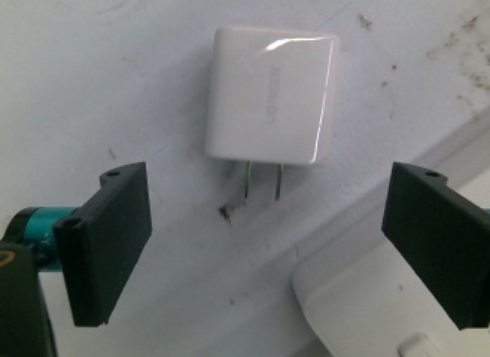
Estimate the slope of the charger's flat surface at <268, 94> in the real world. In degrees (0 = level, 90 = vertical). 2 deg
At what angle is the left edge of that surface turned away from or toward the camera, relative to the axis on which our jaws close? Away by 2 deg
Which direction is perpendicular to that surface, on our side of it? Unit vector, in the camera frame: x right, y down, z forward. (-0.02, 0.10, -0.99)
